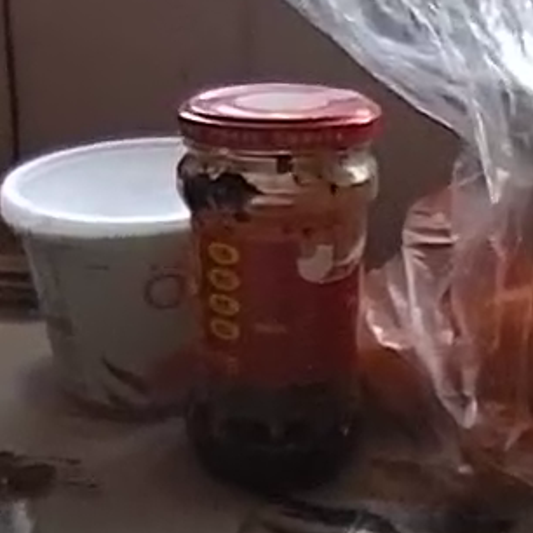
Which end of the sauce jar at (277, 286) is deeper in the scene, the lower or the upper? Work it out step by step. Ends: upper (289, 84); lower (267, 490)
Axis, lower to upper (right, down, forward): x=0.04, y=-0.93, z=-0.36
Result: The lower end.
